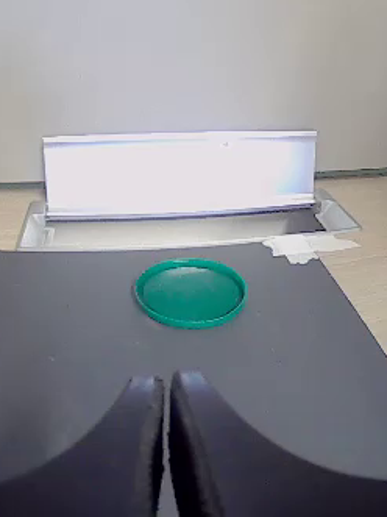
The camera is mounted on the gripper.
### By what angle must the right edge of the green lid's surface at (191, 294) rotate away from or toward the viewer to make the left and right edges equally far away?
Turn it 2° toward the viewer.

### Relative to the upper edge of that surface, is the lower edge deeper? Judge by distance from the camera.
No.

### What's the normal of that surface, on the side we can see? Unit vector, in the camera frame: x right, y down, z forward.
[0.02, -0.82, -0.57]

